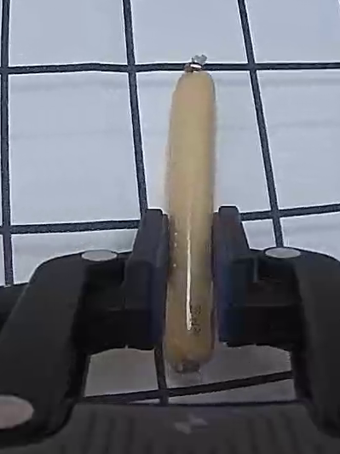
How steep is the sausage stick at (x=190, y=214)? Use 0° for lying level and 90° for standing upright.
20 deg.
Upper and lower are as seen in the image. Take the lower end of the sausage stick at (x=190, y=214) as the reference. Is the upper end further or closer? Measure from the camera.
Further.
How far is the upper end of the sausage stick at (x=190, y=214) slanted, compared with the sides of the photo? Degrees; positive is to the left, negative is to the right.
0
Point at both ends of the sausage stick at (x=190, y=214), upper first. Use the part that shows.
(x=190, y=55) and (x=191, y=371)
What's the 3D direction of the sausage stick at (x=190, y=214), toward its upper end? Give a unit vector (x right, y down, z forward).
x=0.02, y=-0.86, z=0.52
